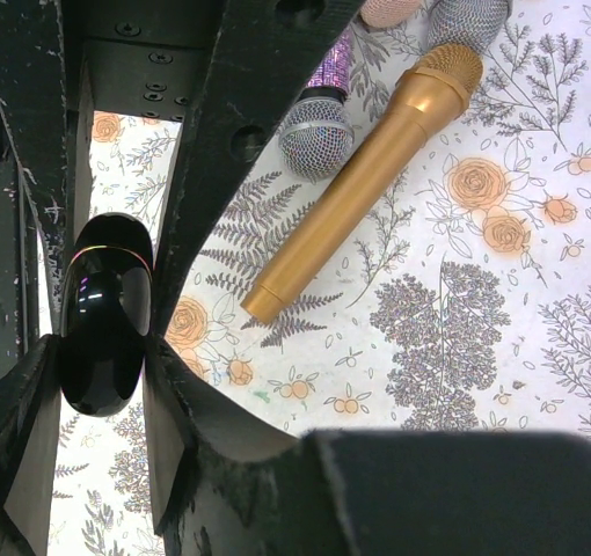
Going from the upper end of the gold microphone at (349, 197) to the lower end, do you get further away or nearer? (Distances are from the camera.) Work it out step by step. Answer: Ends: lower (254, 316); upper (467, 47)
Axis, upper to lower (right, down, forward): [-0.59, 0.79, -0.16]
Result: nearer
